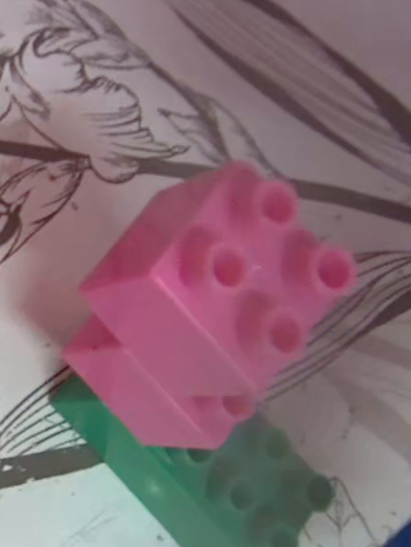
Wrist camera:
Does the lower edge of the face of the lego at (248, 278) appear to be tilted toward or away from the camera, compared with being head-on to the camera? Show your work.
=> Normal (right, down, forward): x=0.66, y=-0.14, z=-0.74
Result: toward
